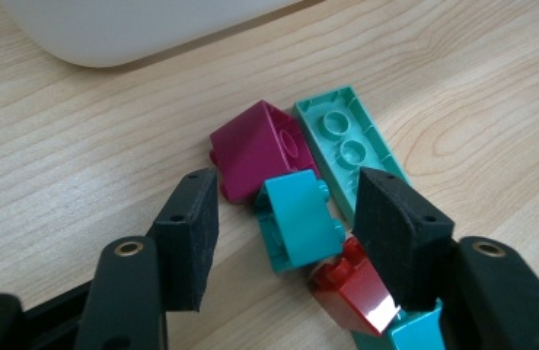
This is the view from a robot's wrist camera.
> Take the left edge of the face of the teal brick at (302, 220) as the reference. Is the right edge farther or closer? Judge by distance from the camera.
Farther.
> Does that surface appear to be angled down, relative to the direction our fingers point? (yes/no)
No.
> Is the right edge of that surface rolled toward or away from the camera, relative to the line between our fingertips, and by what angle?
7 deg away from the camera.
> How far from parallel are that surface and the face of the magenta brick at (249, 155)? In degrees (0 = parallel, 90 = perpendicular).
42 deg.
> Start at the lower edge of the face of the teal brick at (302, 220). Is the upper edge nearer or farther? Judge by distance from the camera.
Farther.
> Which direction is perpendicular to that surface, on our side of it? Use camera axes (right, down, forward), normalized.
(0.16, -0.35, -0.92)
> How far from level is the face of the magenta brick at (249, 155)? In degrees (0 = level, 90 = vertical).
43 deg.
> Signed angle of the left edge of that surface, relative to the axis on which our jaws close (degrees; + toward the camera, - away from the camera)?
-33
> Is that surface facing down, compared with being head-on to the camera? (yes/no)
No.
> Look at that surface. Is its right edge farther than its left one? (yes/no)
No.
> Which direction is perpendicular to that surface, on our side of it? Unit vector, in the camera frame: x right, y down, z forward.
(-0.51, -0.09, -0.86)
